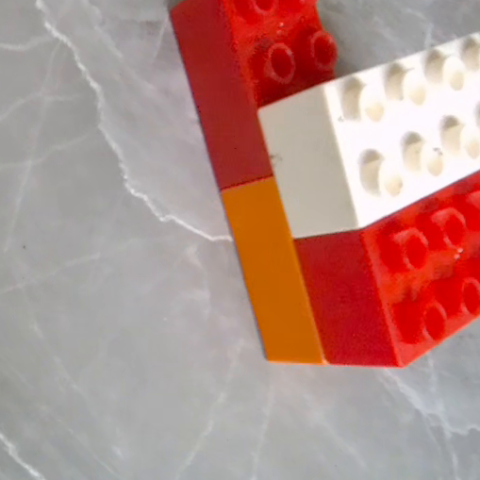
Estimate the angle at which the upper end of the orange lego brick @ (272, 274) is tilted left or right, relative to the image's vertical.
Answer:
17 deg left
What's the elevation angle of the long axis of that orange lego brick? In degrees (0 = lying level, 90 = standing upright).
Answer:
4 deg
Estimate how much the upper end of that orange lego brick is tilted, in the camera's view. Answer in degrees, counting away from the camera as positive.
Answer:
-7
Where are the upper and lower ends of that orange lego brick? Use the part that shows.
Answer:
(244, 182) and (301, 369)
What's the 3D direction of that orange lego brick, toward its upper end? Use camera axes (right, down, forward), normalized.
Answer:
(-0.30, -0.95, -0.06)
